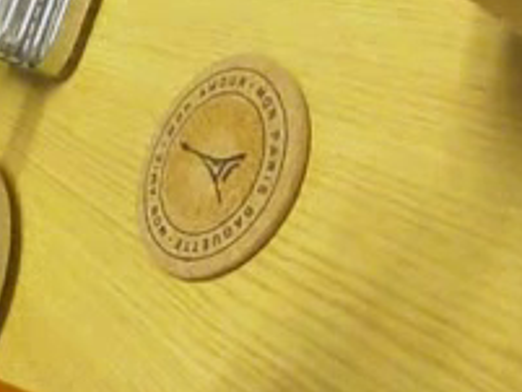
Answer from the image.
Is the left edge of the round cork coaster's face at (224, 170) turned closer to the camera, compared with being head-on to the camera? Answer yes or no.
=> No
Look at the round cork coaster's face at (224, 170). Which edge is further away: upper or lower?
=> Upper
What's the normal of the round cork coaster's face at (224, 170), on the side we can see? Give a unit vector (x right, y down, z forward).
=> [-0.65, -0.29, -0.70]
